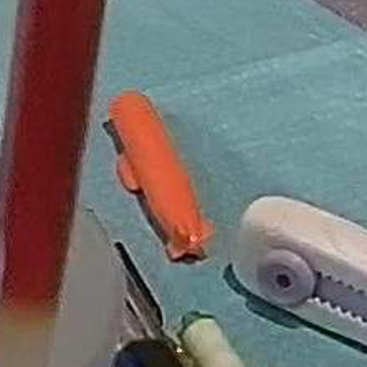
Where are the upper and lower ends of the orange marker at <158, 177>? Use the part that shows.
<120, 95> and <195, 259>
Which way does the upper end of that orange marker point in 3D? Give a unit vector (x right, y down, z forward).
[-0.32, -0.63, 0.71]
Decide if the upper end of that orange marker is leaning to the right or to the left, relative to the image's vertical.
left
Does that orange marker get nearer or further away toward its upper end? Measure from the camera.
further away
